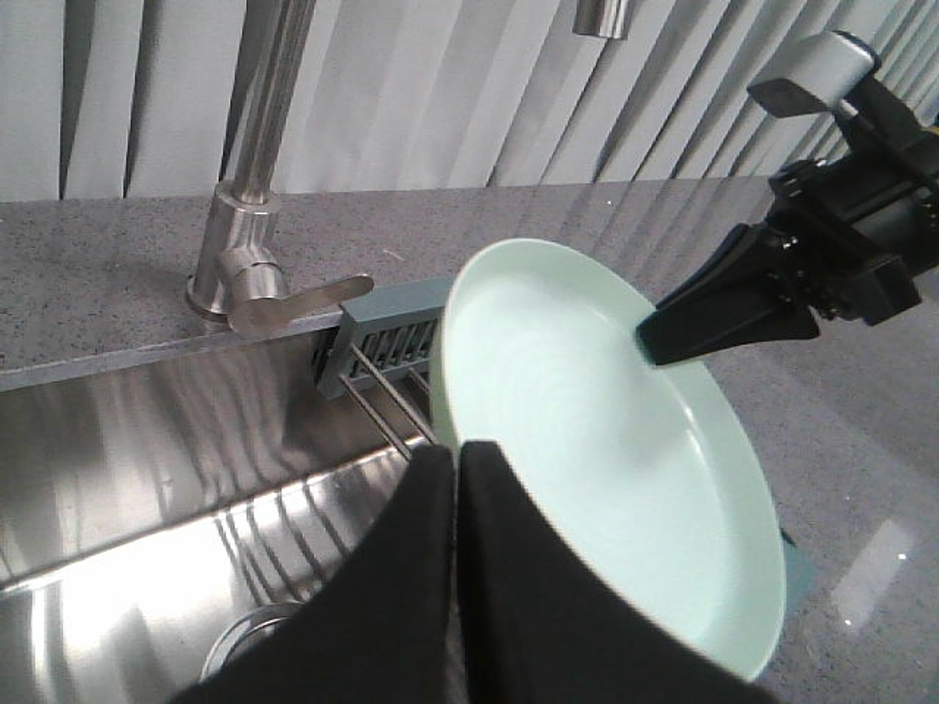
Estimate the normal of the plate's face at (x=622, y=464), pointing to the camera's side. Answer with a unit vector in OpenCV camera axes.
[0.58, -0.52, -0.63]

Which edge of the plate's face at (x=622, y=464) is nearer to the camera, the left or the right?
Left.

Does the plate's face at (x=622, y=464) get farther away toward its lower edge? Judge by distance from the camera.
No.

